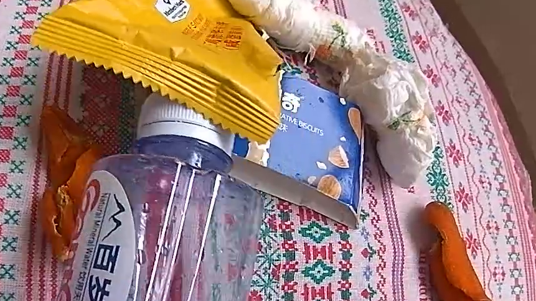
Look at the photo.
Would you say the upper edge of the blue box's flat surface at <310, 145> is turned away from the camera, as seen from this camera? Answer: yes
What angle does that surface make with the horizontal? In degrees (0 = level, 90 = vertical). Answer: 1 degree
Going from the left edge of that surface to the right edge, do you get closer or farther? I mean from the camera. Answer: farther
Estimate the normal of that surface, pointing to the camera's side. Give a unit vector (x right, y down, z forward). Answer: [0.36, -0.42, -0.84]
